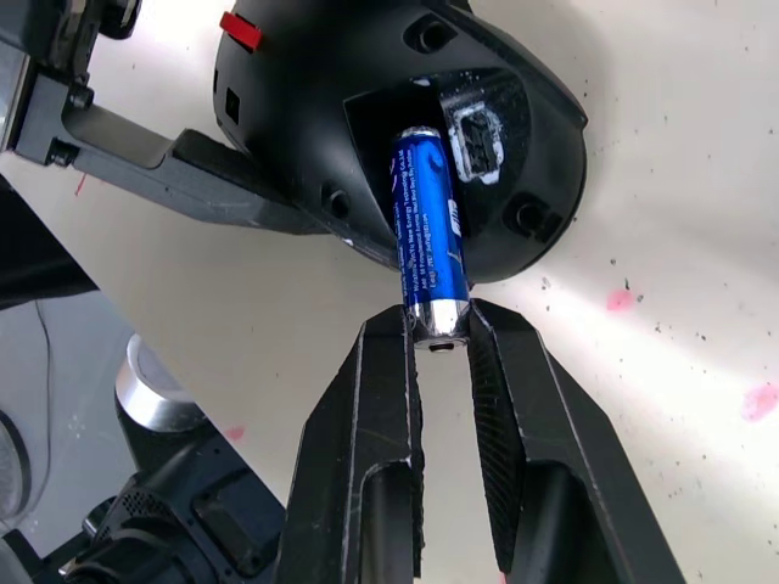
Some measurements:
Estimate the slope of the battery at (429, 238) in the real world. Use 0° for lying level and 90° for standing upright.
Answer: 15°.
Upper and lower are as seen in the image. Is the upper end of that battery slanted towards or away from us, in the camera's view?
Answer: Away.
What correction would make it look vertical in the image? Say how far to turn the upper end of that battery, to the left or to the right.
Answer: Turn it 7° right.
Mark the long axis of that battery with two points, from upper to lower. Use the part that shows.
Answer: (414, 127) and (442, 346)
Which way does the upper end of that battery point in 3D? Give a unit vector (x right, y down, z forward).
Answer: [-0.10, -0.97, 0.23]
